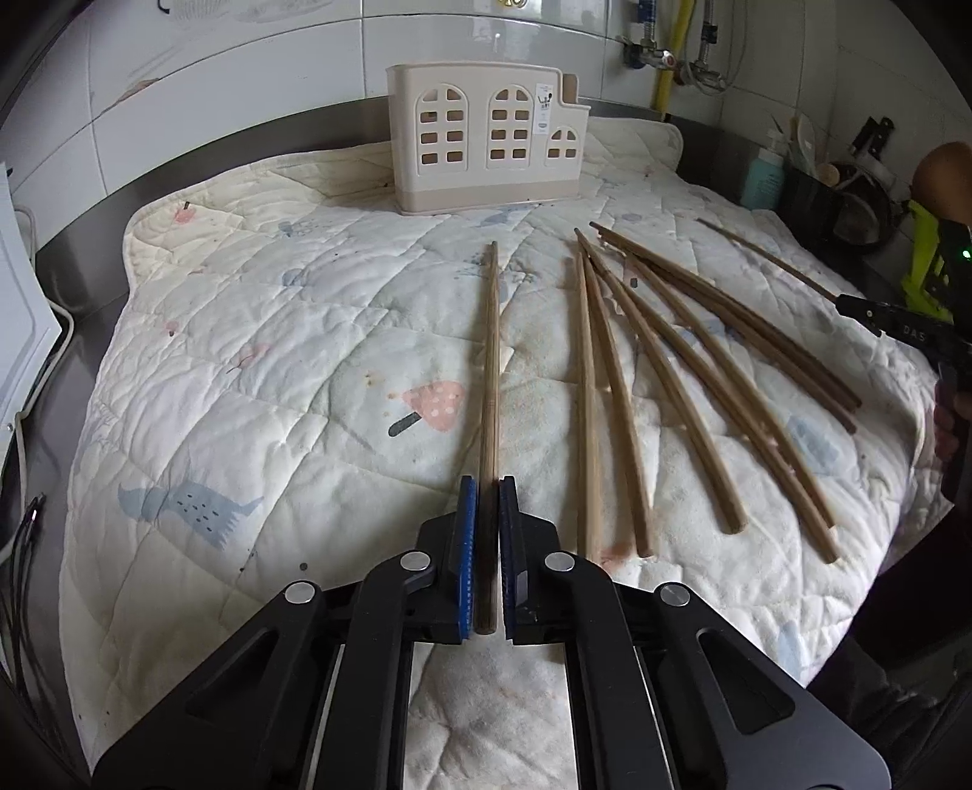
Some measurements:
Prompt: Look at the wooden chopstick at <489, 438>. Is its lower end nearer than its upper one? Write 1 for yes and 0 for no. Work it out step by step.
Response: Ends: lower <484, 634>; upper <494, 241>
Axis, upper to lower (right, down, forward): [-0.03, 0.74, -0.67]
Result: 1

